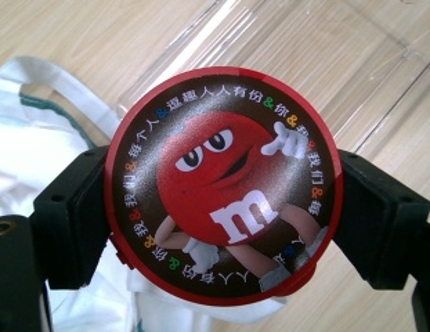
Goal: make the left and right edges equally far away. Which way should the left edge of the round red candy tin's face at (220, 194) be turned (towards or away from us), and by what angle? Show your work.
Normal (right, down, forward): x=0.05, y=0.00, z=-1.00
Result: Turn it away from us by 4 degrees.
